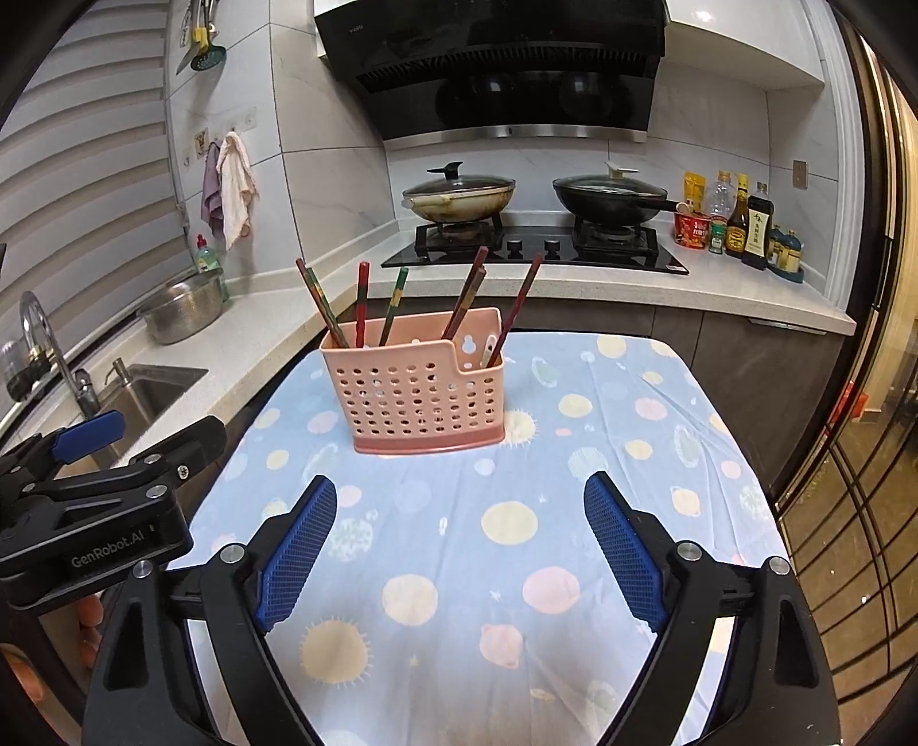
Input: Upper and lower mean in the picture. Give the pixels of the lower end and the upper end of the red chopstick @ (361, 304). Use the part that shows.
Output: (359, 348) and (364, 261)
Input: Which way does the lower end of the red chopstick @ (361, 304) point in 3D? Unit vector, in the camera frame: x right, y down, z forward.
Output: (-0.20, 0.74, 0.64)
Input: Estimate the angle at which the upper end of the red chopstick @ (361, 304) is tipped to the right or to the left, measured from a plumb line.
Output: right by 14°
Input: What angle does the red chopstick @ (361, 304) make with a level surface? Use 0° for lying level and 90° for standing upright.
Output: 72°
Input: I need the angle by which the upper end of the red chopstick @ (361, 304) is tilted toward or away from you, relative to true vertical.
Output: toward by 12°
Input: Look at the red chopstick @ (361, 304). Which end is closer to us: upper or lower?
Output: upper
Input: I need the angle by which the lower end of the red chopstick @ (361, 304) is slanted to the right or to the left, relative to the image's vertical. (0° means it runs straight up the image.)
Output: left by 3°
